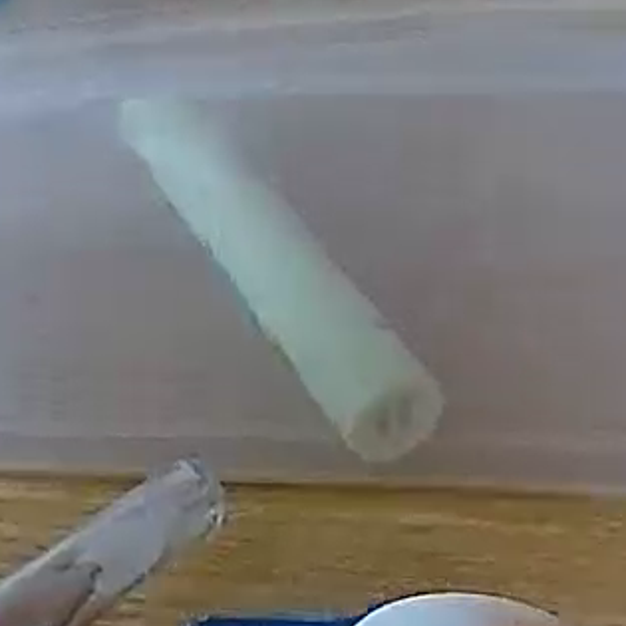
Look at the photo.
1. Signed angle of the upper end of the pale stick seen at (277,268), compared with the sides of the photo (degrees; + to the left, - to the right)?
38
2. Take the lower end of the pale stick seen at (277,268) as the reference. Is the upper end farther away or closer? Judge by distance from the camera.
closer
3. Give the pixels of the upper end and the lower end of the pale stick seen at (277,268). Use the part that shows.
(137,90) and (418,447)
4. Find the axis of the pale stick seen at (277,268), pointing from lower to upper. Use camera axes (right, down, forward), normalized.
(-0.51, -0.65, -0.57)
